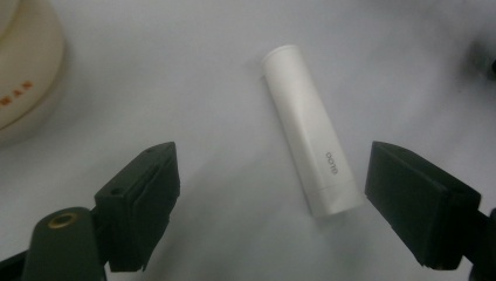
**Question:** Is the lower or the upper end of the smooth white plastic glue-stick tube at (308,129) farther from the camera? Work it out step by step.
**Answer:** Ends: upper (275,49); lower (340,211)
Axis, lower to upper (right, down, forward): x=-0.30, y=-0.91, z=0.28
Result: the upper end

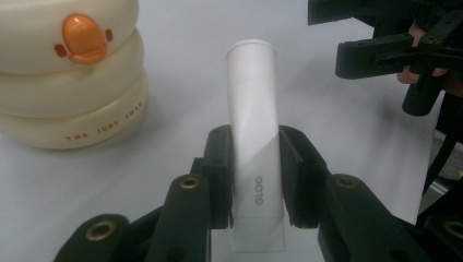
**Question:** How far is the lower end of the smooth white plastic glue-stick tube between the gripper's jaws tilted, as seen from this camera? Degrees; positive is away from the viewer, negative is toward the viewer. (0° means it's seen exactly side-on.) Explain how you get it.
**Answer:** Ends: lower (259,251); upper (250,40)
Axis, upper to lower (right, down, forward): x=0.03, y=0.99, z=-0.15
Result: -6

